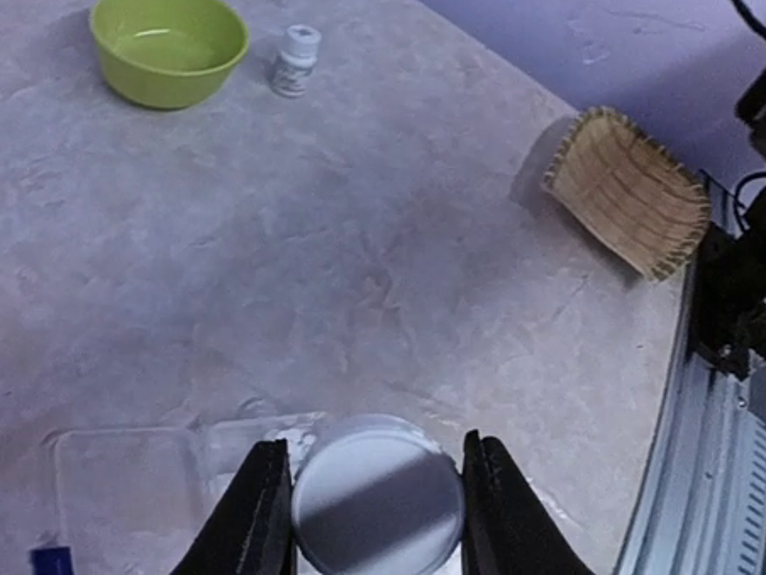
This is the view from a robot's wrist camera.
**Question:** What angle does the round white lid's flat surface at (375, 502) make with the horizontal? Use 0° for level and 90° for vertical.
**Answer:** 31 deg

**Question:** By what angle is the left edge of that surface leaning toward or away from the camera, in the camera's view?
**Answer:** 3 deg toward

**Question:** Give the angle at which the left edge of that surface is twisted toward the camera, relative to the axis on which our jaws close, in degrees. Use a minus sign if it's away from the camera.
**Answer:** 3

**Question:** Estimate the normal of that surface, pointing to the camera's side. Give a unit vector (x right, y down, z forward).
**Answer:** [0.06, -0.18, -0.98]

